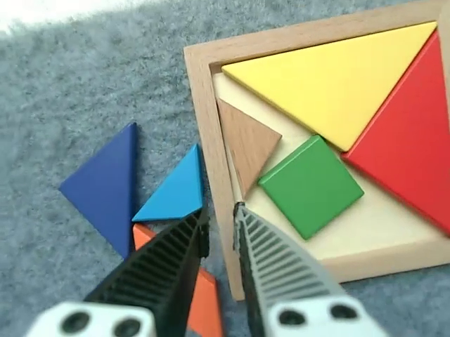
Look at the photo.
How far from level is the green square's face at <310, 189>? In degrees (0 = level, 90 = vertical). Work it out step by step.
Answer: Normal (right, down, forward): [-0.04, 0.09, -0.99]
Up: [-0.02, 0.08, -1.00]
Result: 1°
